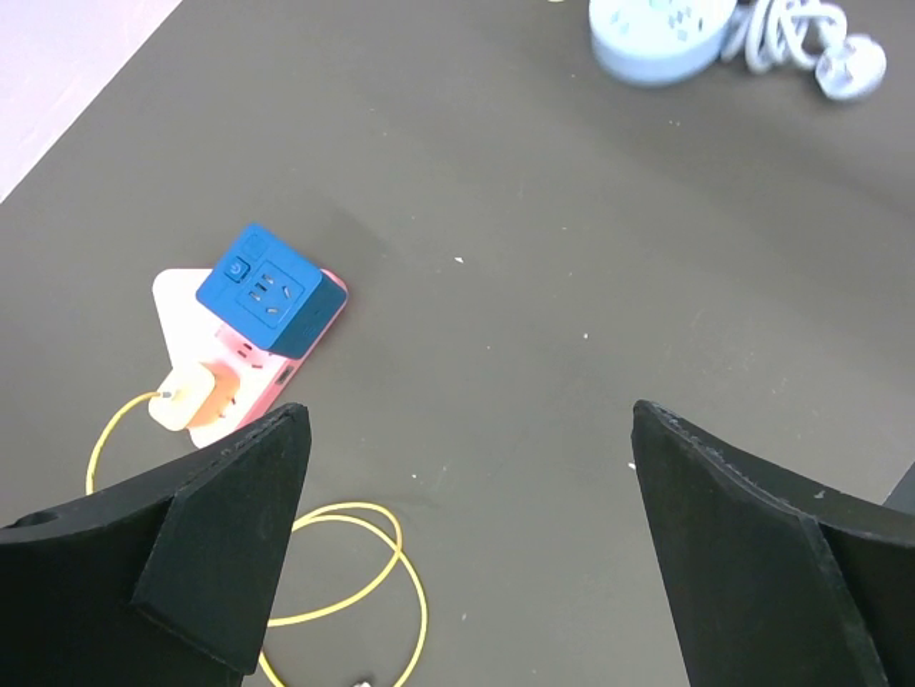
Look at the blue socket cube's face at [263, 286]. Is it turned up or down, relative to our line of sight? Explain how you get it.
Normal (right, down, forward): [-0.05, -0.11, -0.99]
Result: up

